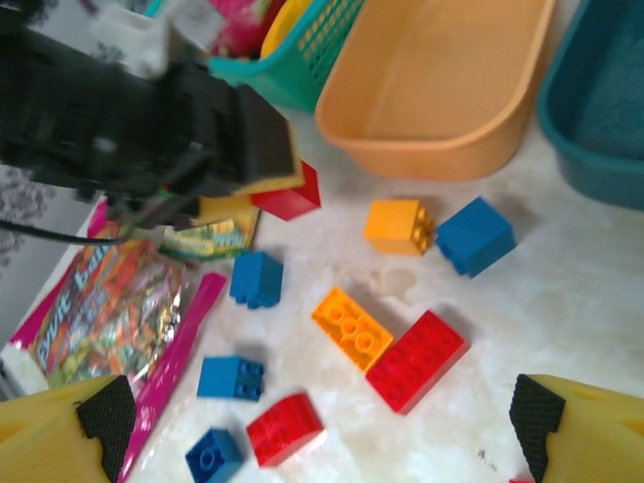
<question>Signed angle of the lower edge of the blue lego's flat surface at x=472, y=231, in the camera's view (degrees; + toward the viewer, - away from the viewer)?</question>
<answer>26</answer>
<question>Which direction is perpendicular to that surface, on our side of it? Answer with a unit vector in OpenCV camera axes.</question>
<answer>[-0.49, -0.41, -0.77]</answer>
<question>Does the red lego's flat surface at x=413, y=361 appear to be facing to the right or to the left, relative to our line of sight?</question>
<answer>left</answer>
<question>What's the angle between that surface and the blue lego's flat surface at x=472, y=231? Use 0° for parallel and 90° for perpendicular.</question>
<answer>3 deg</answer>
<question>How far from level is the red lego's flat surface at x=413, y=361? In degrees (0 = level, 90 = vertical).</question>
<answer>3 deg</answer>
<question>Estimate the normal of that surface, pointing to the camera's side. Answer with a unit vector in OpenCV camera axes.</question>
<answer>[-0.44, -0.40, -0.80]</answer>
